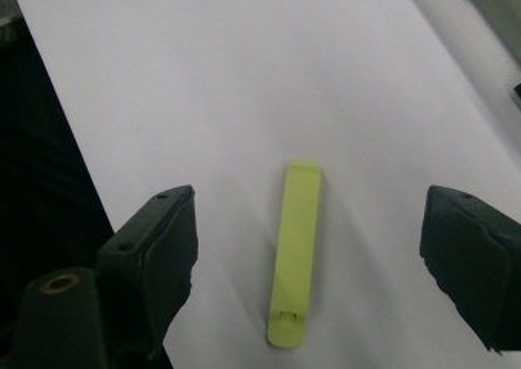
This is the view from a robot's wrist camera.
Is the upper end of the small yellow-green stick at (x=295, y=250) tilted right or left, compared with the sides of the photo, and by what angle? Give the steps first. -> Ends: upper (x=305, y=161); lower (x=284, y=347)
Result: Right by 6 degrees.
